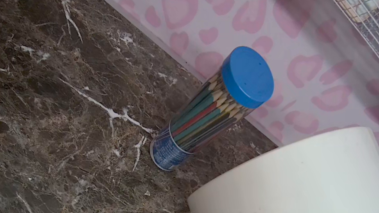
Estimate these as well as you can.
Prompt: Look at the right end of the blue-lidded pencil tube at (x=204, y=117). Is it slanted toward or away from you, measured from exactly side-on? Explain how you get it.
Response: Ends: right (x=265, y=61); left (x=155, y=163)
Axis, left to right (right, down, forward): (0.57, -0.54, -0.62)
Result: Toward.

